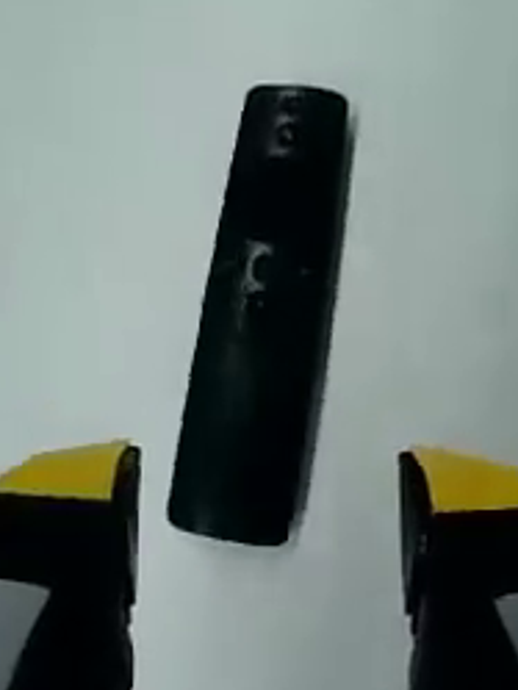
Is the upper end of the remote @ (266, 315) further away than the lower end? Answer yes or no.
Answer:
Yes.
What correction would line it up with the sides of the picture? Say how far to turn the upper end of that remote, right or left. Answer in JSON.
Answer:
{"turn": "left", "degrees": 10}
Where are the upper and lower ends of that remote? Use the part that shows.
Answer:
(306, 85) and (225, 541)
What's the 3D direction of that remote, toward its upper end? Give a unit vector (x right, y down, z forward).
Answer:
(0.17, -0.98, 0.10)
